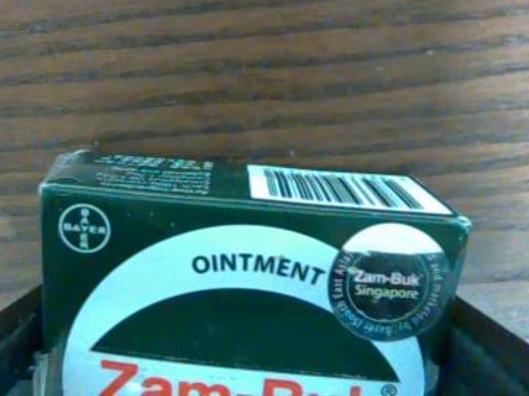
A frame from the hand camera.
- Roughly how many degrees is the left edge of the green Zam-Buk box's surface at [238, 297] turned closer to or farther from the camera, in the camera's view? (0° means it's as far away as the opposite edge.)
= 1 deg closer to the camera.
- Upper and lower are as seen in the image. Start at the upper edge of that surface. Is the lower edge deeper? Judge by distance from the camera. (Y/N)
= Y
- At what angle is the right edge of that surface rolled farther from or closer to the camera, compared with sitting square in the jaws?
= 1 deg closer to the camera.
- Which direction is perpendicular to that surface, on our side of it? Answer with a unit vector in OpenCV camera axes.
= (0.06, 0.26, -0.96)
